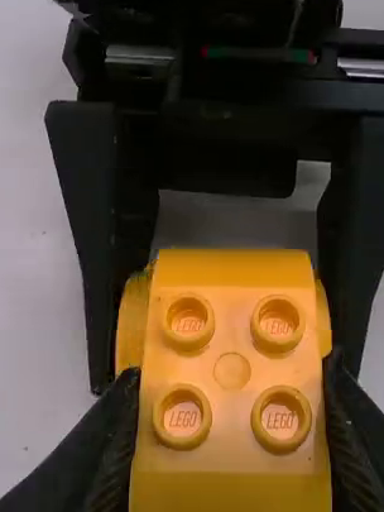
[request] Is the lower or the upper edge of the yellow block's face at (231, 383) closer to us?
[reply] Lower.
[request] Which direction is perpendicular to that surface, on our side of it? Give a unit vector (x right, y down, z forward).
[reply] [-0.04, -0.46, -0.88]
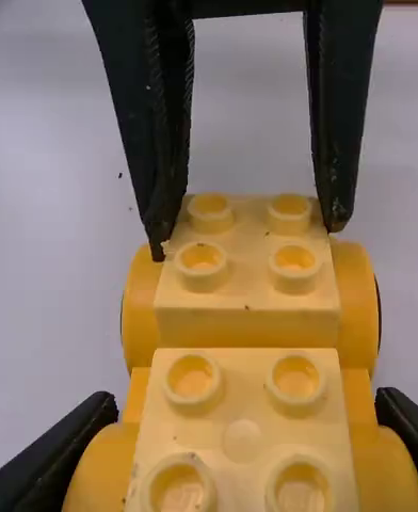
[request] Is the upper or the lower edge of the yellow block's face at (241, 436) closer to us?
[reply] Lower.
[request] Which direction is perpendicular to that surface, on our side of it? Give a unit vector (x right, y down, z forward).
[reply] [-0.08, -0.70, -0.71]
